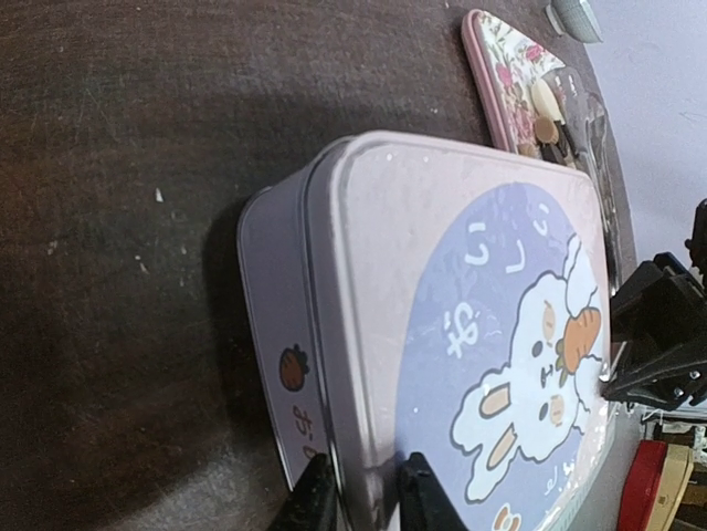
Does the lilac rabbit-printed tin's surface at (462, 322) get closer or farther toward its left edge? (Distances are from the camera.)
Closer.
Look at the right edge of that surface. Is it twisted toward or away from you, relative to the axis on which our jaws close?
Away from me.
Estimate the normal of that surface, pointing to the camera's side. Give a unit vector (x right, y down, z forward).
[0.57, -0.06, -0.82]
